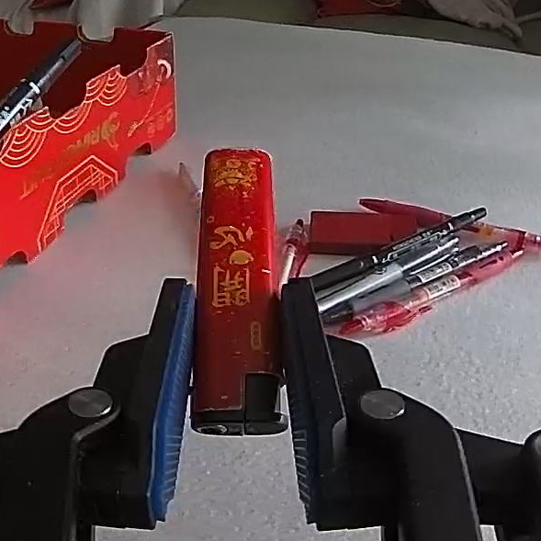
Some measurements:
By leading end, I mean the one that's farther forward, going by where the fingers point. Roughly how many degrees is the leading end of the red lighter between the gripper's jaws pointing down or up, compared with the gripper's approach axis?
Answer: 26° up
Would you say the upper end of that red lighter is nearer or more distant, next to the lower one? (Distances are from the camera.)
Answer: More distant
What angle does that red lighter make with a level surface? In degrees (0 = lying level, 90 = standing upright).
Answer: 13°
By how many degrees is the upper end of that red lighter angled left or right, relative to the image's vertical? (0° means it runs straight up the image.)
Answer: 1° right
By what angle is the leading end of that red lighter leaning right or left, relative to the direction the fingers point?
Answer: 1° right
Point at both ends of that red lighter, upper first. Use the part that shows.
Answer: (x=241, y=148) and (x=234, y=434)
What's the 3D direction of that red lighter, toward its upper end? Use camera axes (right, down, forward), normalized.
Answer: x=-0.02, y=-0.80, z=0.61
